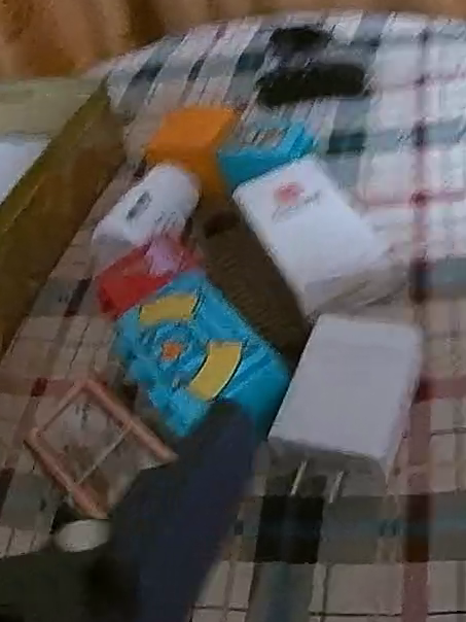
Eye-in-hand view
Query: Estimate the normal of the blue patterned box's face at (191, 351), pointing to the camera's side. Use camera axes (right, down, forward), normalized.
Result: (-0.30, -0.65, -0.70)
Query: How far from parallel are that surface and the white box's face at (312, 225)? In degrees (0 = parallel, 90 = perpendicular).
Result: 1°
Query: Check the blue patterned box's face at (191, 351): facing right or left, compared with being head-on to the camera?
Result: Left
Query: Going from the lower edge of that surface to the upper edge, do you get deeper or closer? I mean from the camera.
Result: Deeper
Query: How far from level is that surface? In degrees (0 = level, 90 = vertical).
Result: 3°
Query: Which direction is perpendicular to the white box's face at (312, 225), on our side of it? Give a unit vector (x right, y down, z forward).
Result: (-0.29, -0.65, -0.70)
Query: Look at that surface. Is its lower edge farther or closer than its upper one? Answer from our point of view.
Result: Closer
